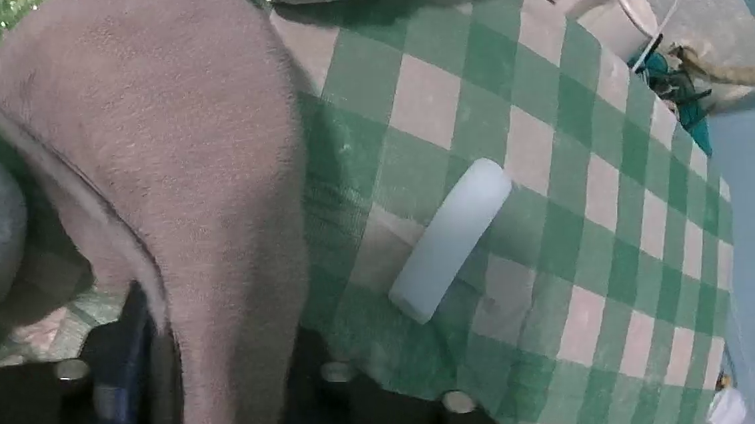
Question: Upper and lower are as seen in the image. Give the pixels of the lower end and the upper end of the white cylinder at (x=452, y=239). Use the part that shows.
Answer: (x=400, y=310) and (x=498, y=164)

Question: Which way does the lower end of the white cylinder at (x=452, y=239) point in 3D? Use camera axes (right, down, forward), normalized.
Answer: x=-0.60, y=0.75, z=-0.27

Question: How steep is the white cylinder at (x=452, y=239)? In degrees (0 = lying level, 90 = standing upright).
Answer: 4 degrees

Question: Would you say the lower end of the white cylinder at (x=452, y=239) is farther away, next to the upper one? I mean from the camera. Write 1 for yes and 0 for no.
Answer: 0

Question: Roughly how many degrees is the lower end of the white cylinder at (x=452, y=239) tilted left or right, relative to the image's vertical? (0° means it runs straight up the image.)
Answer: left by 34 degrees

